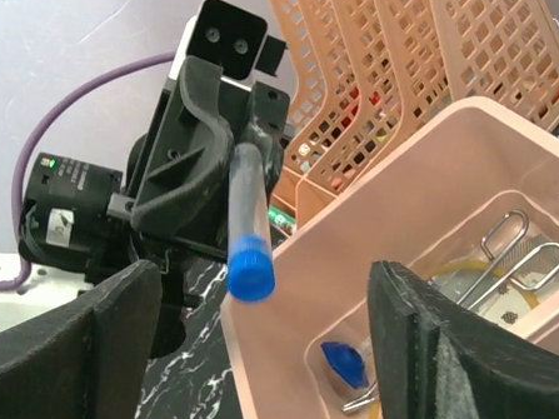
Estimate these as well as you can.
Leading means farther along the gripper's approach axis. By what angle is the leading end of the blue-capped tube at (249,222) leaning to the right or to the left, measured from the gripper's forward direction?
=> To the left by 5 degrees
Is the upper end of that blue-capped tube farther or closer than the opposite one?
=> Farther
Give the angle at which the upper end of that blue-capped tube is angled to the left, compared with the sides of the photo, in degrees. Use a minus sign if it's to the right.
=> 4
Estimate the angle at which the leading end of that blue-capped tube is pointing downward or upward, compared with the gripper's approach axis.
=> Downward by 19 degrees
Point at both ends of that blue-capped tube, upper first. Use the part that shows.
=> (243,143) and (255,302)
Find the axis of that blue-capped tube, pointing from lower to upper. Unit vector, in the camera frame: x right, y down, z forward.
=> x=-0.09, y=-0.52, z=0.85
